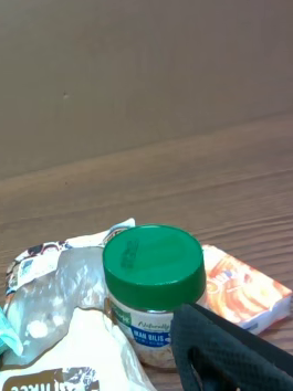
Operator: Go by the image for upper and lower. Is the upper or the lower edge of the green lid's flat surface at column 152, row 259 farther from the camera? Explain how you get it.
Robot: Normal (right, down, forward): x=-0.13, y=-0.84, z=-0.53
Result: The upper edge
